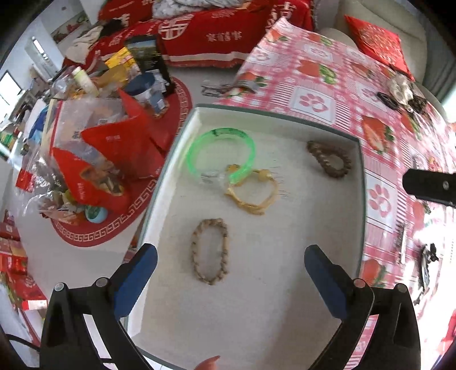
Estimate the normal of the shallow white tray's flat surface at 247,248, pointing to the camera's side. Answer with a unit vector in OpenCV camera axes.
x=-0.08, y=-0.35, z=-0.93
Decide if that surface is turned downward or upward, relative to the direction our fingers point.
Upward
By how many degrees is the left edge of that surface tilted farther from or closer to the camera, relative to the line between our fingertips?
Farther from the camera by 5 degrees
